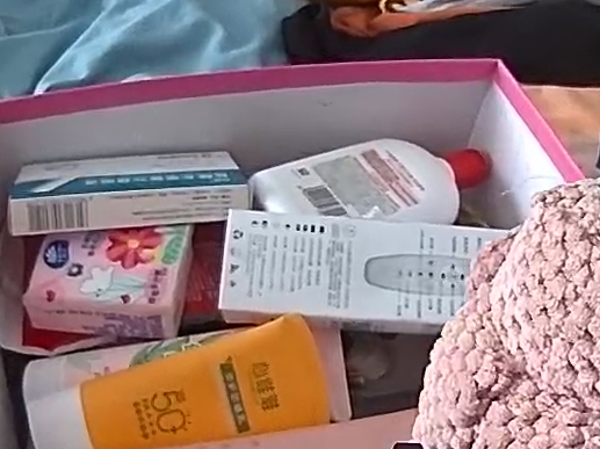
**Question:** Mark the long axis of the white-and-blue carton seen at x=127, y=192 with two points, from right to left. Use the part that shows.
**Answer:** x=248, y=183 and x=6, y=203

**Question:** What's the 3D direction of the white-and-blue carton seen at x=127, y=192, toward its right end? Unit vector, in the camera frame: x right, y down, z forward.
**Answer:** [0.95, -0.07, 0.31]

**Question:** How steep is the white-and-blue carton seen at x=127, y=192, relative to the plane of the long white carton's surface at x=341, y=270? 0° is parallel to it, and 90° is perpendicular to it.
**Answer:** 15°

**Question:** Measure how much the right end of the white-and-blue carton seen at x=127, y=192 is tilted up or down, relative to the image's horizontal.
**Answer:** up by 5°

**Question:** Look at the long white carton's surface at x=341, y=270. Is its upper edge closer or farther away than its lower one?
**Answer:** farther away

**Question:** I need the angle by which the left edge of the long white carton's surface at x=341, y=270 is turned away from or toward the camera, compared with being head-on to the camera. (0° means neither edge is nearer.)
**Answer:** toward by 4°

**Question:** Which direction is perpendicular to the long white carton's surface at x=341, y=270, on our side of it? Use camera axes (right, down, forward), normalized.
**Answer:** [0.01, -0.30, -0.95]

